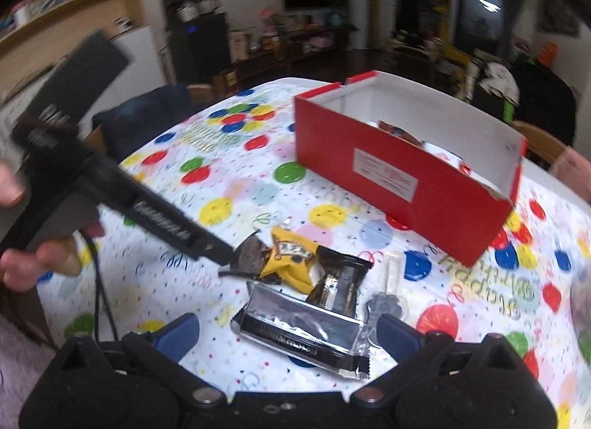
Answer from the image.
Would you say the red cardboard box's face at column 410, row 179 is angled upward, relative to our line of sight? No.
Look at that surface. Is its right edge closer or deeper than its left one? Closer.
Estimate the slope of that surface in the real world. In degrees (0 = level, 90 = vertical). 86 deg.
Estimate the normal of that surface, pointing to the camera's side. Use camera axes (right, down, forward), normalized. x=-0.69, y=0.58, z=-0.43
